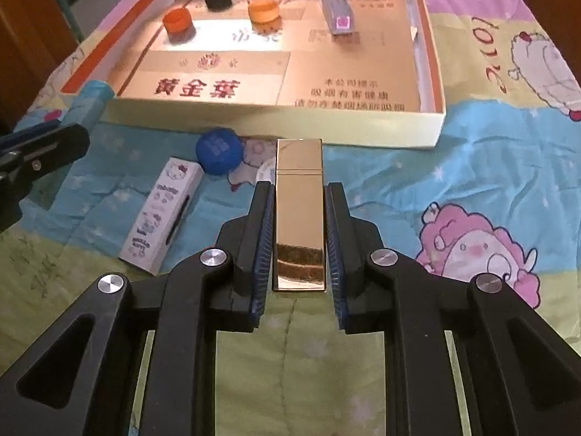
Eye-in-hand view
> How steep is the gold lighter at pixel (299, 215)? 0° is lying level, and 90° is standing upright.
8°
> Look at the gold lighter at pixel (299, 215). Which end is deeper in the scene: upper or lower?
upper
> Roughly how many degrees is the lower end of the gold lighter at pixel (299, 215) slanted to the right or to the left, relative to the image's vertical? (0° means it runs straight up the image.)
left by 1°
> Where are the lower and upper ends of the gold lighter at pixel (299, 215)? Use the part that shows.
(298, 291) and (300, 139)
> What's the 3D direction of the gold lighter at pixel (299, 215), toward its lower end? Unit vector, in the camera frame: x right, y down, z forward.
x=-0.02, y=0.96, z=-0.29
